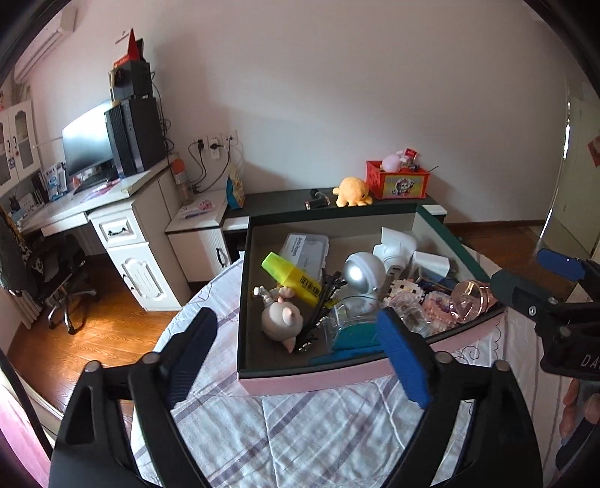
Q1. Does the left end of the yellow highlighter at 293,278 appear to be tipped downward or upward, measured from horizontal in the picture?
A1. up

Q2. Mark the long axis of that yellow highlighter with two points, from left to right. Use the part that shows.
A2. 265,257 and 321,300

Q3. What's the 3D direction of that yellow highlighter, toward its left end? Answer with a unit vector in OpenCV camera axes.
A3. (-0.80, -0.60, 0.04)

